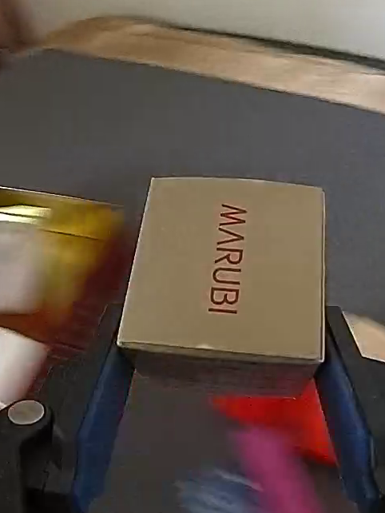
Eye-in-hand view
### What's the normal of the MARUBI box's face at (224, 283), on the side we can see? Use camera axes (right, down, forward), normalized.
(-0.10, -0.53, -0.84)

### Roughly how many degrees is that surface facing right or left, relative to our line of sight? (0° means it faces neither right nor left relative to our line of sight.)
left by 3°

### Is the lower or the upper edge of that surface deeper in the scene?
the upper edge

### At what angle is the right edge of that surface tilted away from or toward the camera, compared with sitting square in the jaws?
toward the camera by 2°

